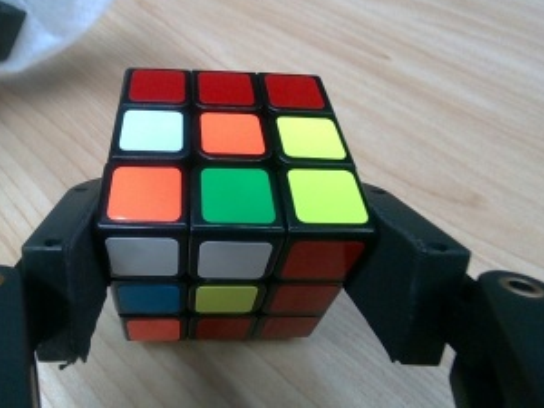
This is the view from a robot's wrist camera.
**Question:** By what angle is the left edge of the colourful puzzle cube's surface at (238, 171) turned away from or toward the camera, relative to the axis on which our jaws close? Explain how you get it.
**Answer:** Normal (right, down, forward): [0.22, -0.54, -0.81]
Line between the fingertips: [0.97, 0.00, 0.22]
Result: 2 degrees toward.

